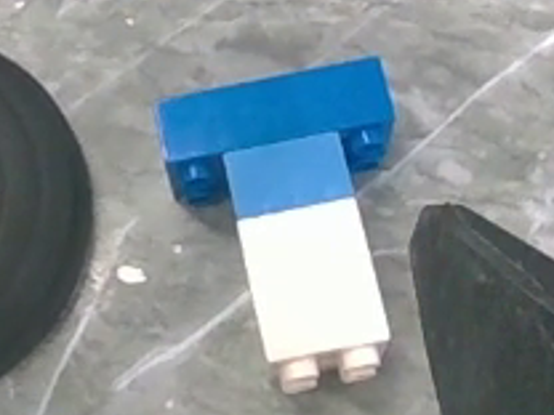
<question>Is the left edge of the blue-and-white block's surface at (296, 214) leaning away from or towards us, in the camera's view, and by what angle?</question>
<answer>Towards us by 1 degree</answer>
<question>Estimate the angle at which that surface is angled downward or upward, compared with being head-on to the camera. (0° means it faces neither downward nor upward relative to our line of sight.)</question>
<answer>Upward by 17 degrees</answer>
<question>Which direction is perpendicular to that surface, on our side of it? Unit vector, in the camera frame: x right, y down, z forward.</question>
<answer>(0.00, -0.29, -0.96)</answer>
